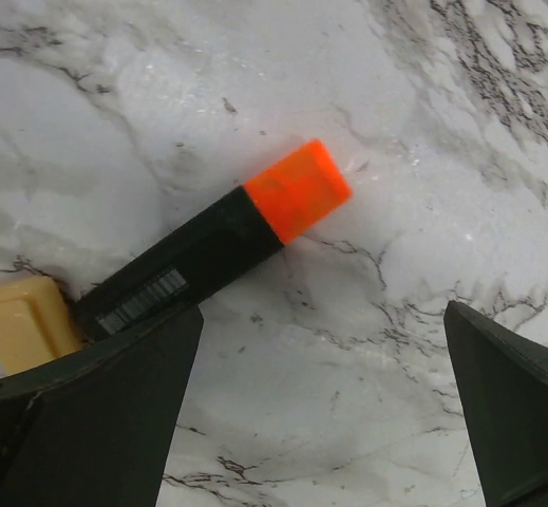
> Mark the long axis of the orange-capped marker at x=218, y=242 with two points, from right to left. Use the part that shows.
x=336, y=166 and x=84, y=331
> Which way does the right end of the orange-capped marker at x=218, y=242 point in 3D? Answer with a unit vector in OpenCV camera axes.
(0.83, -0.56, -0.01)
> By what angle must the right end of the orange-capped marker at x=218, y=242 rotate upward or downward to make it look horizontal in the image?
turn it 33° downward
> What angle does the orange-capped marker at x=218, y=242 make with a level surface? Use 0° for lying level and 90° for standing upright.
0°
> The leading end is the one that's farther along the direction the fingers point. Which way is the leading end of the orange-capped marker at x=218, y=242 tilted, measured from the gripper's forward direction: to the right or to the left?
to the right
